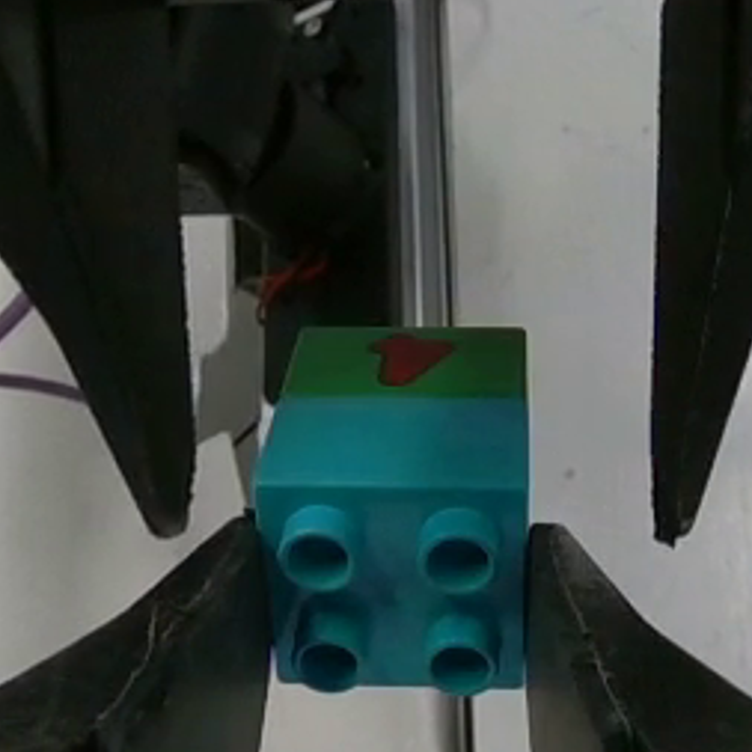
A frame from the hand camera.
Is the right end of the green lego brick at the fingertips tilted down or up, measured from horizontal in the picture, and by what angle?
1 degree down.
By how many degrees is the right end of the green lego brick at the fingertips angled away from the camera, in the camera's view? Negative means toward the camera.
-7
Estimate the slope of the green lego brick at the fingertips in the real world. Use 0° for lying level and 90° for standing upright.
29 degrees.
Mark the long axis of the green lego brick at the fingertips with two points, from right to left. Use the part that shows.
(524, 365) and (286, 361)
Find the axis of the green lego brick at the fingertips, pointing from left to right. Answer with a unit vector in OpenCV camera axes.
(0.99, 0.02, -0.14)
